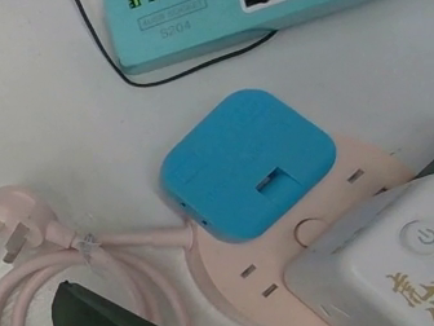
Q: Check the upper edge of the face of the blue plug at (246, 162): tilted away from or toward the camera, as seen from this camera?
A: Away.
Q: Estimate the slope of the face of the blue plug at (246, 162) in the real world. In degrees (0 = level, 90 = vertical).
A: 2°.
